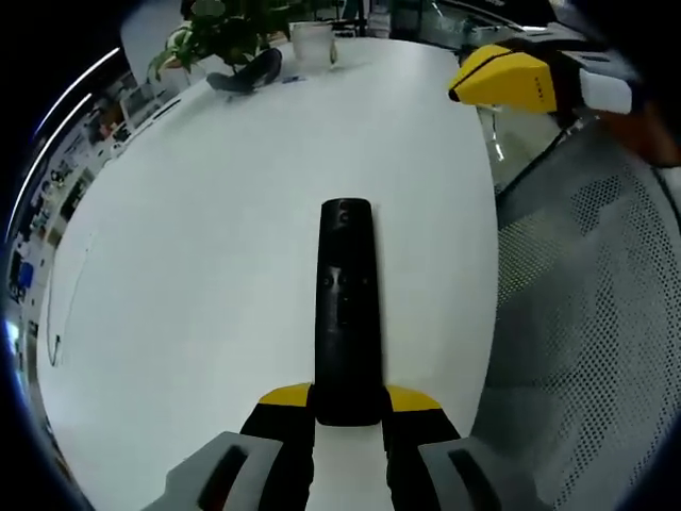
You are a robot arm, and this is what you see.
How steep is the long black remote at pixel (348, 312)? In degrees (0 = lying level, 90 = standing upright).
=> 4 deg
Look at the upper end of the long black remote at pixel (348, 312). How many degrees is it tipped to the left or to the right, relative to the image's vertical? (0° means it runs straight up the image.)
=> 2 deg left
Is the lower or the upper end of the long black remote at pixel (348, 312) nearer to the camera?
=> Lower
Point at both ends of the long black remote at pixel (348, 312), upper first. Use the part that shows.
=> (345, 198) and (352, 425)
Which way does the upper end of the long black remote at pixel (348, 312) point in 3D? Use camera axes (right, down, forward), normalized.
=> [-0.01, -0.92, 0.40]
